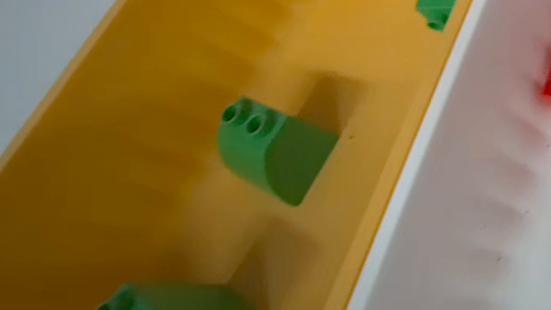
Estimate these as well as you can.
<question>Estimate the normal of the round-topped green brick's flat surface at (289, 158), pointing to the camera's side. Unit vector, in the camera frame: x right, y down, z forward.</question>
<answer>(0.55, 0.33, -0.77)</answer>
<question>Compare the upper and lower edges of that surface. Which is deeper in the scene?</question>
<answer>the lower edge</answer>
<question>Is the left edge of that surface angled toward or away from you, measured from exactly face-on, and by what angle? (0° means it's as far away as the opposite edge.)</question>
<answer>36 deg toward me</answer>
